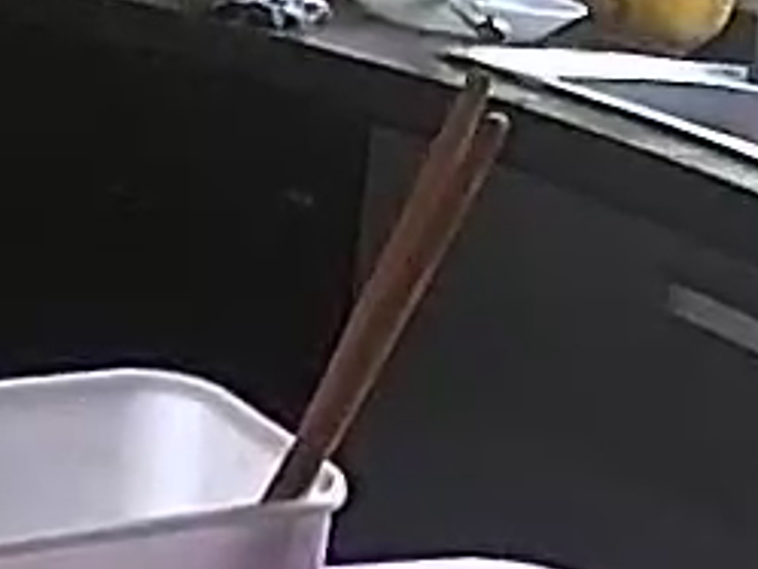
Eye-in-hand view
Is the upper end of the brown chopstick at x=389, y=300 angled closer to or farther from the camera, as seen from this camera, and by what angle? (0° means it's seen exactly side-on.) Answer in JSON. {"direction": "closer", "degrees": 3}
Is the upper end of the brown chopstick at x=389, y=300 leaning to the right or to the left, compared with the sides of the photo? Right
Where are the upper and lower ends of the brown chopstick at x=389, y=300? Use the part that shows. x=493, y=93 and x=283, y=509
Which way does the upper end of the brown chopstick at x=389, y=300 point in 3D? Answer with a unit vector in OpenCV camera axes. (0.44, -0.89, -0.05)
